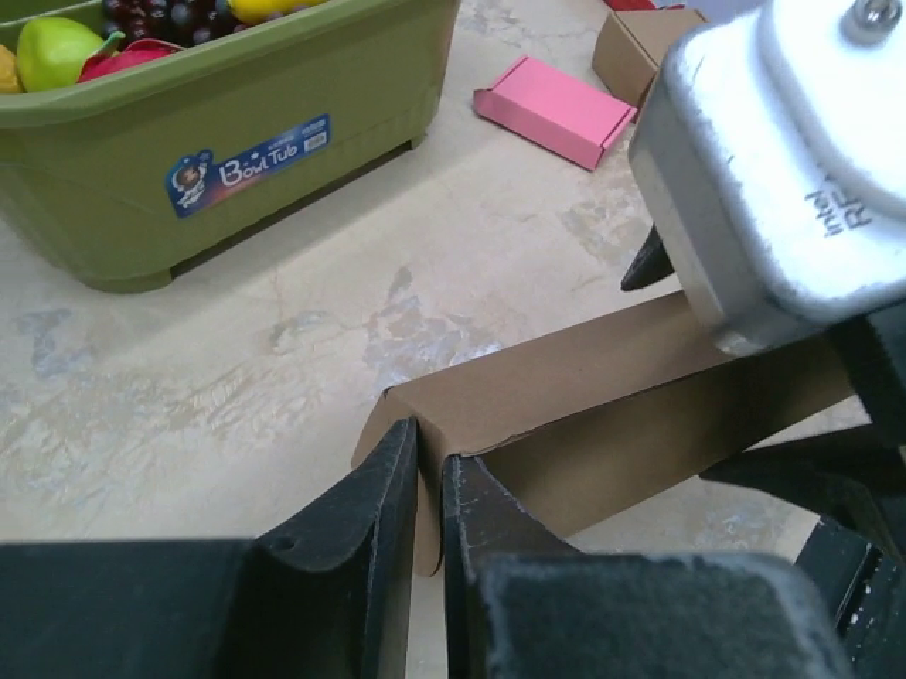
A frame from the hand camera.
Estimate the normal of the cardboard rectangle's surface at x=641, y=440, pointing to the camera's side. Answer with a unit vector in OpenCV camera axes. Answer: [0.43, 0.16, -0.89]
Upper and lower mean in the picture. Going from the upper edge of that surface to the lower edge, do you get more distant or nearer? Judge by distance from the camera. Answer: more distant
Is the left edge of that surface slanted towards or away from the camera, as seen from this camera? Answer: towards
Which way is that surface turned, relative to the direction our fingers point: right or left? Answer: right
